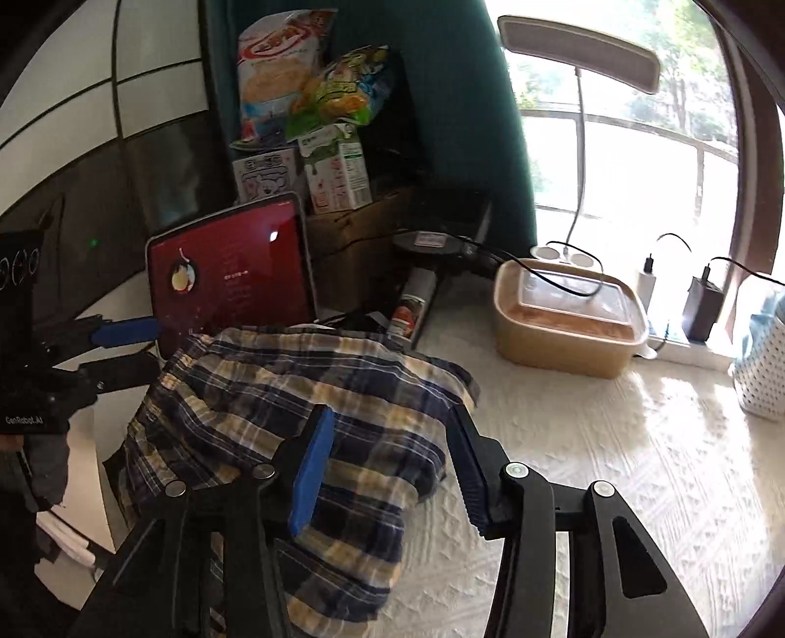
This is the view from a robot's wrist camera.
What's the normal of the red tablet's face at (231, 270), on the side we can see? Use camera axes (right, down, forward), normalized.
x=0.08, y=0.08, z=-0.99

